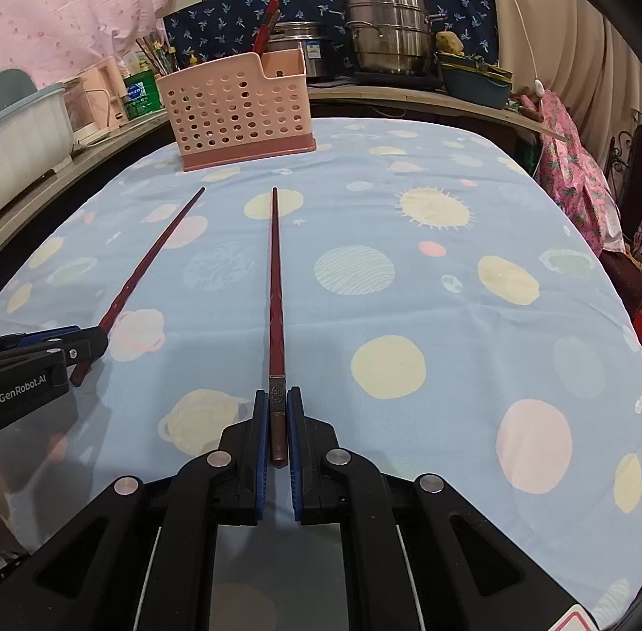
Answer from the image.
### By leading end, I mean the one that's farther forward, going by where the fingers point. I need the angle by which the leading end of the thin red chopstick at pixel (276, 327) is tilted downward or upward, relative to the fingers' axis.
33° up

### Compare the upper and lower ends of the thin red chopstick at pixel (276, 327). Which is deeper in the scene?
upper

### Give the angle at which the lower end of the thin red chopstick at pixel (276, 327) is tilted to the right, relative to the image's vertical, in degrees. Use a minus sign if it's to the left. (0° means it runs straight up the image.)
1

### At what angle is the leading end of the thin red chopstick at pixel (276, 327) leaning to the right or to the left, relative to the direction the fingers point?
1° left

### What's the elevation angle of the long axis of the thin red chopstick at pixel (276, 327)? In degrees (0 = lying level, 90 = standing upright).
3°

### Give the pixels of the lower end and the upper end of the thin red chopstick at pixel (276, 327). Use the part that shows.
(278, 467) and (274, 188)

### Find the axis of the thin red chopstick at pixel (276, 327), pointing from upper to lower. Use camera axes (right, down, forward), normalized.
(0.11, 0.71, -0.69)

